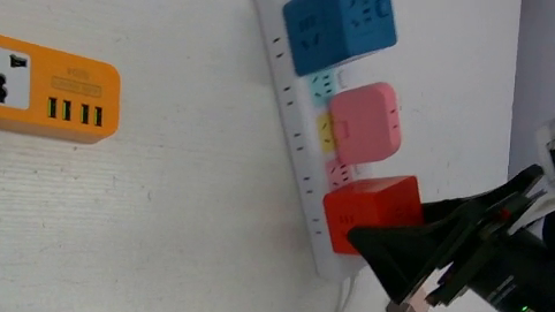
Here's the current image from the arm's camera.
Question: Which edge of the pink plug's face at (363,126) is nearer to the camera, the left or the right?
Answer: right

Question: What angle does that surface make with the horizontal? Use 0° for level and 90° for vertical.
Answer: 85°

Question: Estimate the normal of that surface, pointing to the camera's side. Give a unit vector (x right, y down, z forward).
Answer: [-0.62, 0.19, -0.76]

